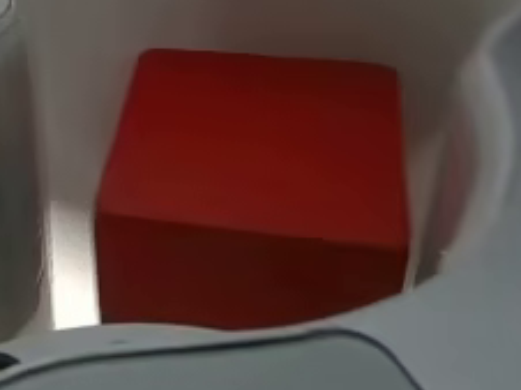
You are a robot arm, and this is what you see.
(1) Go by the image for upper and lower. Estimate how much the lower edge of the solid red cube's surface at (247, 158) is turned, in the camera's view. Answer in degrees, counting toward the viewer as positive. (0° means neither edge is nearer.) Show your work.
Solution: Normal (right, down, forward): [0.09, -0.77, -0.63]
Result: 53
